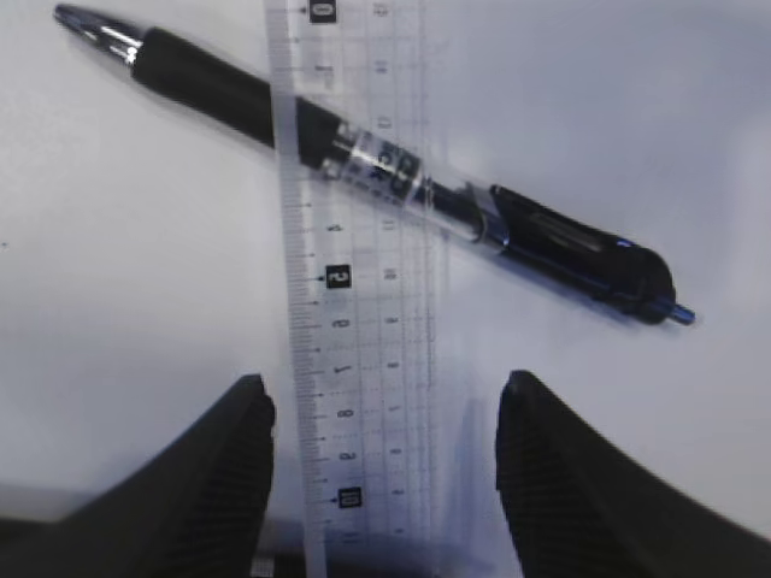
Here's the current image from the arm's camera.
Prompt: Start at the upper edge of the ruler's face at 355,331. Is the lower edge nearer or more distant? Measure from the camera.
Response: more distant

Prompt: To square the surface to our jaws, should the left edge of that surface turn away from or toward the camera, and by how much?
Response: turn it away from the camera by 6°

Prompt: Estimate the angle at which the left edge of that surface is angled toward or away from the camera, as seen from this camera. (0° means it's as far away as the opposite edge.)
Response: toward by 5°

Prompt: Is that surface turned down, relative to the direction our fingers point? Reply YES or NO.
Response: NO

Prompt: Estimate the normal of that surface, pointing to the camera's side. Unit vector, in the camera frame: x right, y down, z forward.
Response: [0.13, 0.23, -0.96]

